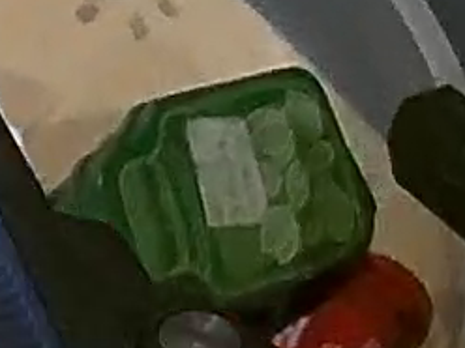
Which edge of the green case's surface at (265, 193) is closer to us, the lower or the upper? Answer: Lower
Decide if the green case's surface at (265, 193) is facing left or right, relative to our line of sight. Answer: Right
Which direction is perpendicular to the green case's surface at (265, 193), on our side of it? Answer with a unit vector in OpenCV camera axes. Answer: (0.63, -0.34, -0.70)
